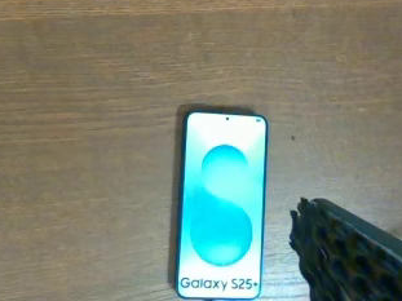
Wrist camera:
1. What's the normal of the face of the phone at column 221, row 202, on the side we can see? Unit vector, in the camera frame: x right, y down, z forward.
[0.31, 0.09, -0.95]
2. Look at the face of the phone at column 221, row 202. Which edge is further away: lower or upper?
Lower
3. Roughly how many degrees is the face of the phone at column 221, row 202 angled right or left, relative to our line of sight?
Right by 21°
